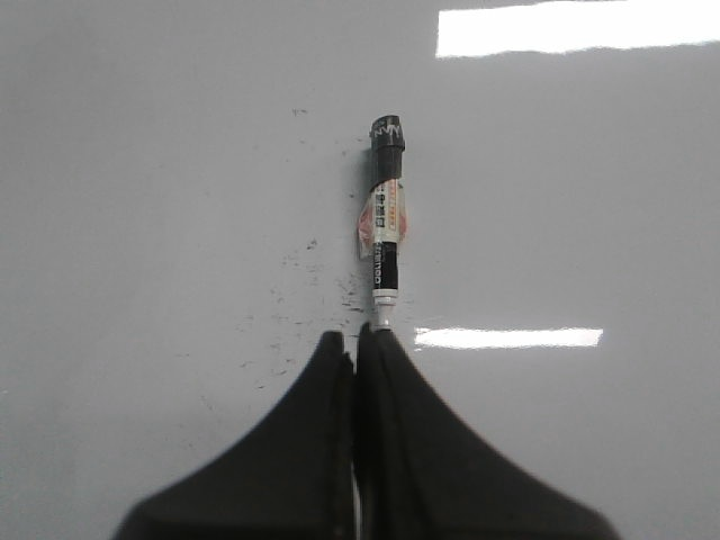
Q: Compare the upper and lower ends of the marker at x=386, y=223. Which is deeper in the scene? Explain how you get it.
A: Ends: lower x=384, y=329; upper x=388, y=115
Axis, upper to lower (right, down, forward): x=-0.02, y=0.99, z=-0.16
Result: The upper end.
